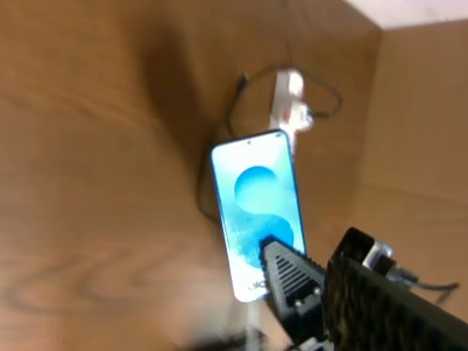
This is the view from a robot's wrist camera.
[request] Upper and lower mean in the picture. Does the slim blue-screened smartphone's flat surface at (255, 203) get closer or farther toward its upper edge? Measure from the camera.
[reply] Closer.
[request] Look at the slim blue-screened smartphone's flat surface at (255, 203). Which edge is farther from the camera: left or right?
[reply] The right edge.
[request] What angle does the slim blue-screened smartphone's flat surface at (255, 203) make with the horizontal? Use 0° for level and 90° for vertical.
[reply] 31 degrees.
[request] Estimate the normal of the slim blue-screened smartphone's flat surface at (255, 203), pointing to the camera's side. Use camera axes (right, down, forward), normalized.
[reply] [0.36, 0.22, -0.91]
